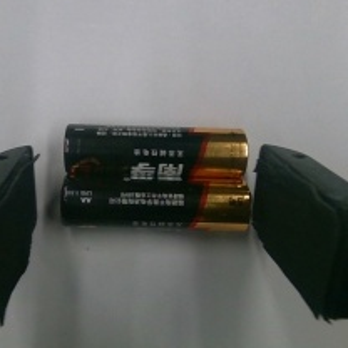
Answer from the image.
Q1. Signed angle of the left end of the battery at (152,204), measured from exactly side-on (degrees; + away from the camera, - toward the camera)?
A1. -6

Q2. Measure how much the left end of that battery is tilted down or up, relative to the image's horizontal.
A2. 3° up

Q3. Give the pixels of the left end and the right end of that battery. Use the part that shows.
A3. (60,200) and (250,209)

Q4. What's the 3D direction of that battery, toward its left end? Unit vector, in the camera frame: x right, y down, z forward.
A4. x=-0.99, y=-0.04, z=-0.16

